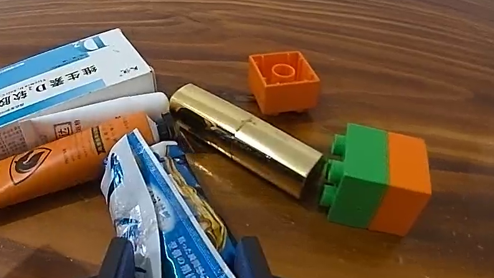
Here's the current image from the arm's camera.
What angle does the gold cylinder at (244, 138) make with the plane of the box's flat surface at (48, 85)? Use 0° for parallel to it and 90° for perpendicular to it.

0°

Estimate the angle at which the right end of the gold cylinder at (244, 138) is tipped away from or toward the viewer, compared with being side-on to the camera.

toward the viewer by 27°

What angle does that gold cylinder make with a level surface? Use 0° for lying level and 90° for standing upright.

1°

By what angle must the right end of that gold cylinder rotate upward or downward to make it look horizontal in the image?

turn it upward by 30°

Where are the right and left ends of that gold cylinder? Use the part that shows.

(316, 180) and (171, 97)

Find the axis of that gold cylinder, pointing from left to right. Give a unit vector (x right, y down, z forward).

[0.79, 0.45, -0.42]

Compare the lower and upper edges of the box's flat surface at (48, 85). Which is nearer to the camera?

the lower edge

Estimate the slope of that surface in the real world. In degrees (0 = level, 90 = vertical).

1°

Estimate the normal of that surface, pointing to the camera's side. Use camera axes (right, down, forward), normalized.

[0.04, -0.72, -0.69]

